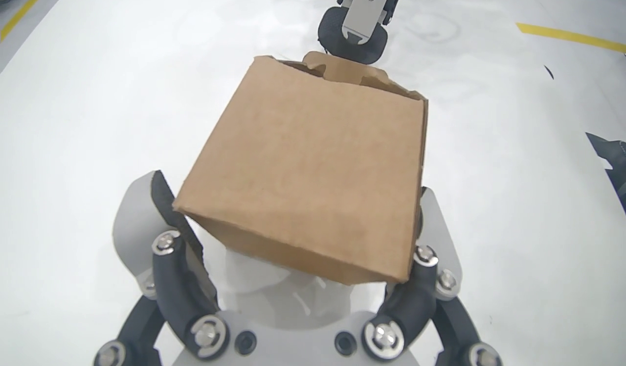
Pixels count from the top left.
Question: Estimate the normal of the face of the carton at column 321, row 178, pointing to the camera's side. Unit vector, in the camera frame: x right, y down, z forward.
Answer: [0.09, -0.45, -0.89]

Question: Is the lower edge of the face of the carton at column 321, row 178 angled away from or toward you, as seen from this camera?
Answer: Toward me.

